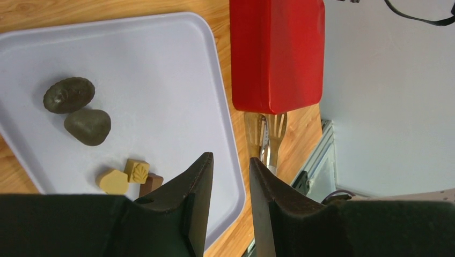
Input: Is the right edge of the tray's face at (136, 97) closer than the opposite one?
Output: No
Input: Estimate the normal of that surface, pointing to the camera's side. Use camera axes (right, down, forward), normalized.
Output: (0.74, 0.12, -0.66)
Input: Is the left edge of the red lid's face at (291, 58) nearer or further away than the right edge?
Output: Nearer
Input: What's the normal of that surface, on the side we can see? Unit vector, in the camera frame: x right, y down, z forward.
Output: (0.72, 0.13, -0.69)
